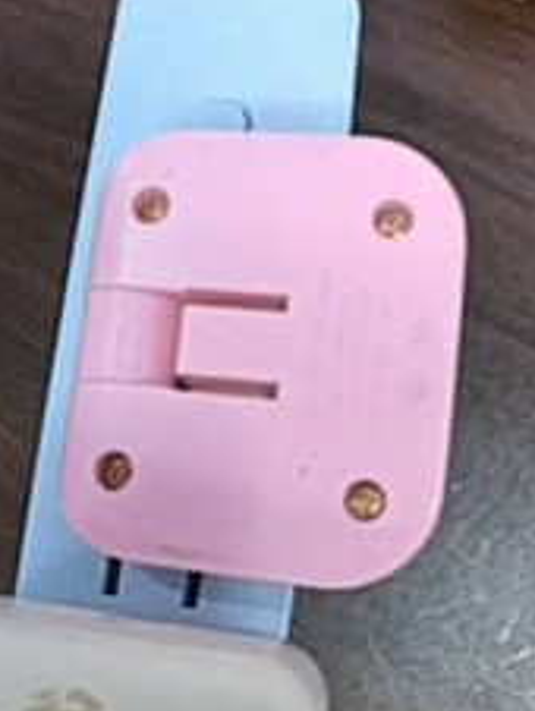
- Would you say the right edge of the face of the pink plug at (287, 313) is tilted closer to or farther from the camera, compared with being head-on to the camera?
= closer
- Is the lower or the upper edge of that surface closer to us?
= lower
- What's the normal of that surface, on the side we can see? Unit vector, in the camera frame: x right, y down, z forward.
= [-0.16, -0.20, -0.97]
